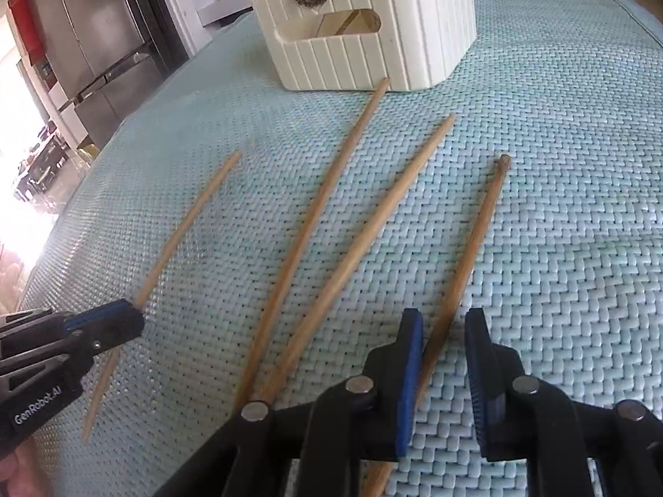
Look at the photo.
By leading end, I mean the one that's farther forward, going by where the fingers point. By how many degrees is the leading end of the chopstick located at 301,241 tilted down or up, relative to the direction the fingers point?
39° up
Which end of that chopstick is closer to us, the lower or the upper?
lower
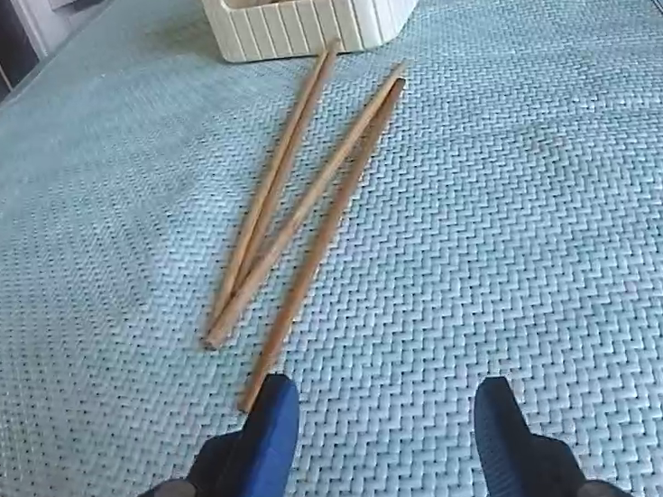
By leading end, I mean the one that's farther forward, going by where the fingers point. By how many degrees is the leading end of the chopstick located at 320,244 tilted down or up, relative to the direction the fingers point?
33° up
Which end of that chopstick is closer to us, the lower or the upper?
lower
